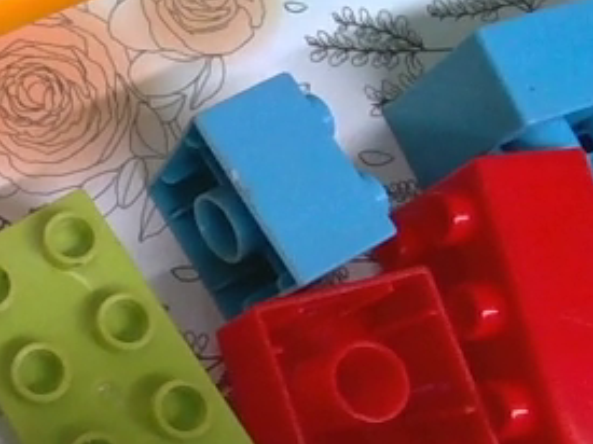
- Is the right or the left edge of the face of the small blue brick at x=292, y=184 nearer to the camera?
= left
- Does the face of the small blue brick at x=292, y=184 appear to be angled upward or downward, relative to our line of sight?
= up
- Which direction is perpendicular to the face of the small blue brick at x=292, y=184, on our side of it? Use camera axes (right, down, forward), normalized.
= x=0.38, y=-0.33, z=-0.86
